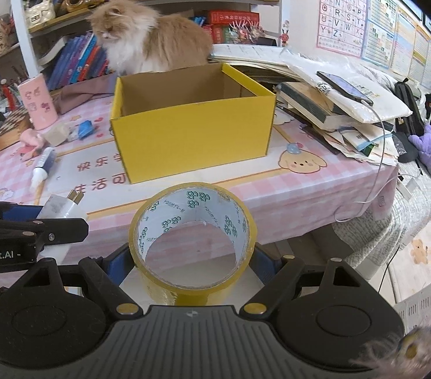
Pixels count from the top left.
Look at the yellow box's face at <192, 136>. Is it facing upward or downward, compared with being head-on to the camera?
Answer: down
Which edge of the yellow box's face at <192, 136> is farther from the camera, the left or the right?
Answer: right
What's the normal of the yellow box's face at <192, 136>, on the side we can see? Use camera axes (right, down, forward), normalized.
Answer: x=0.29, y=0.71, z=-0.64
